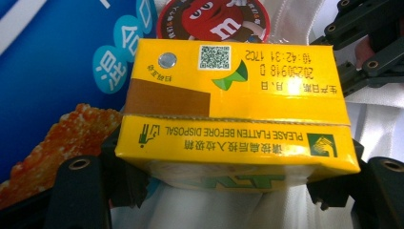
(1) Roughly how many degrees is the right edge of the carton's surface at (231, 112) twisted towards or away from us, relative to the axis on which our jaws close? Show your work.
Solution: Normal (right, down, forward): x=-0.04, y=-0.33, z=-0.94
Line between the fingertips: x=1.00, y=0.00, z=0.00
Result: towards by 2°
